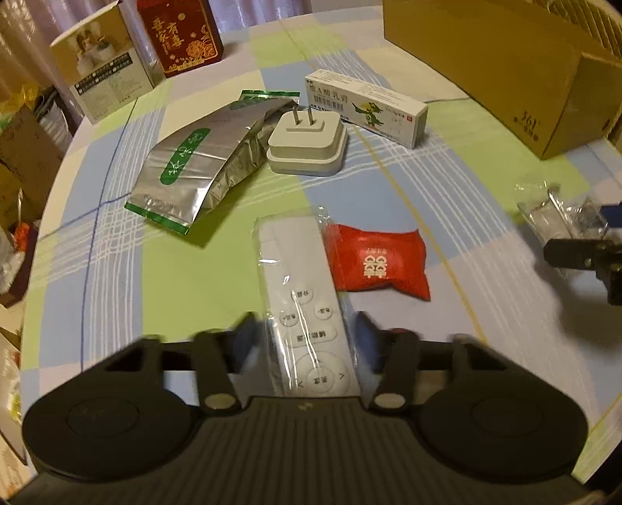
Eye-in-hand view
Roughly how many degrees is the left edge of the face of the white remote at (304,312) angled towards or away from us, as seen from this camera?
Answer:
6° away
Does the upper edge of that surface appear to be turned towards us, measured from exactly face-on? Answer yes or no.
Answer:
no
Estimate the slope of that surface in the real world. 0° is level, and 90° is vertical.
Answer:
3°
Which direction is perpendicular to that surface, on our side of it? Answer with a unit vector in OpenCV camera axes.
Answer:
x=-0.08, y=-0.46, z=-0.88
